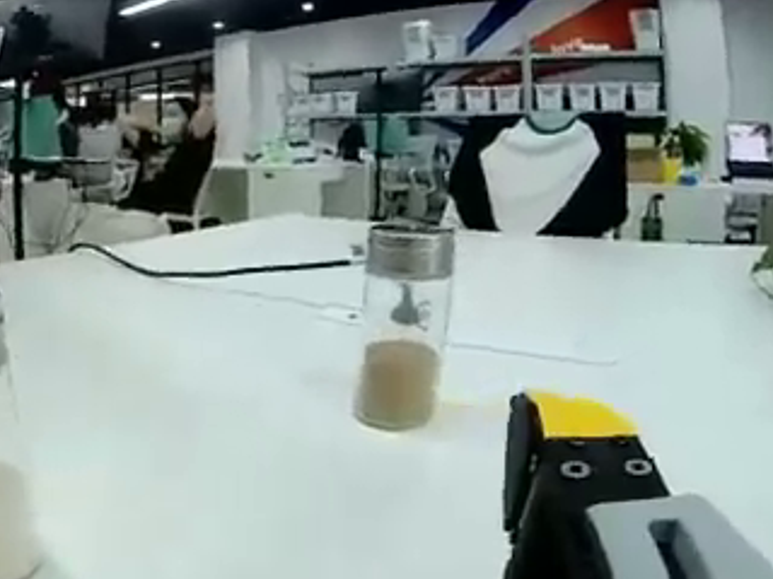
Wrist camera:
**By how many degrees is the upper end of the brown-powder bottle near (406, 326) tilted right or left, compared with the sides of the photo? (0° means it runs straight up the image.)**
8° right.

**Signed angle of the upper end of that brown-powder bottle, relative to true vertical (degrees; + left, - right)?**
-2

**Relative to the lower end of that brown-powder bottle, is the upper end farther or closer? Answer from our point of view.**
Closer.

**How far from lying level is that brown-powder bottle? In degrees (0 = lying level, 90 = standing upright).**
88°.

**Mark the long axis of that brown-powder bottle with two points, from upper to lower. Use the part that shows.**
(417, 222) and (389, 429)

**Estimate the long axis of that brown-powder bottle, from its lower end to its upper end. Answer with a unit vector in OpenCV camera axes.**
(0.09, -0.96, -0.27)

